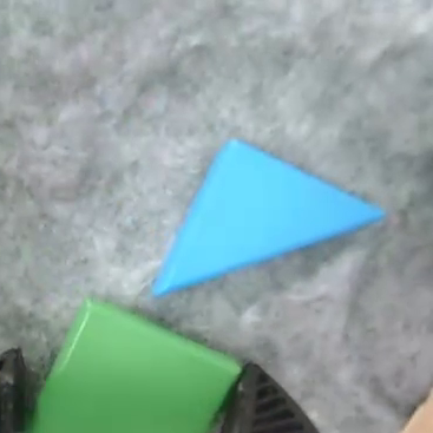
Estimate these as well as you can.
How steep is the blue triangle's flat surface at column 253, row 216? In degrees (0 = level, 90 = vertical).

2°

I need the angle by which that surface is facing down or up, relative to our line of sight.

Down by 2°

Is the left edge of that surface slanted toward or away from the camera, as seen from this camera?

Toward the camera

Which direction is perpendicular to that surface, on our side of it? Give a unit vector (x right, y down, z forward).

(0.21, 0.04, -0.98)

